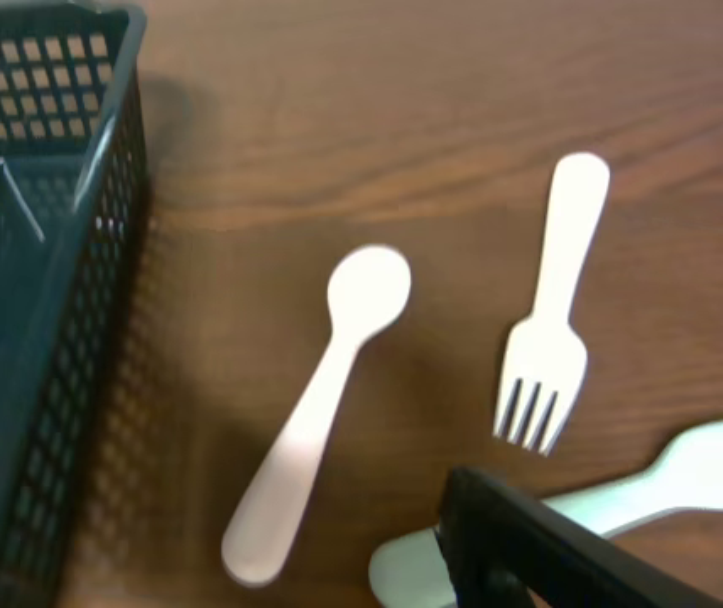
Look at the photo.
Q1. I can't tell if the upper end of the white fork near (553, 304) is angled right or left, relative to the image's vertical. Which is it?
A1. Right

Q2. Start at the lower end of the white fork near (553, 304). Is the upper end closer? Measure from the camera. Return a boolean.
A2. False

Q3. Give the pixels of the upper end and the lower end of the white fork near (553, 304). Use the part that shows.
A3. (582, 152) and (525, 448)

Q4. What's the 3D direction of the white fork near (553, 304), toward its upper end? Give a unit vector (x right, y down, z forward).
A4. (0.30, -0.75, 0.59)

